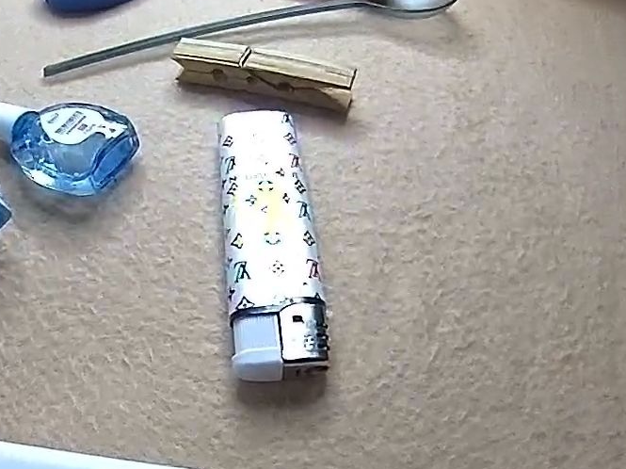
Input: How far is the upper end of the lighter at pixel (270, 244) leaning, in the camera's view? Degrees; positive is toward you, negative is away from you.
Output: -36
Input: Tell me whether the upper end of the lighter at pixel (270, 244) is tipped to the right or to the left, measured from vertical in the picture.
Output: left
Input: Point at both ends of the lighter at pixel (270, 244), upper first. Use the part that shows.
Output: (246, 111) and (289, 379)
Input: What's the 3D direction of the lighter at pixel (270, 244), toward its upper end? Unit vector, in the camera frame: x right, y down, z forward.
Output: [-0.15, -0.81, 0.57]
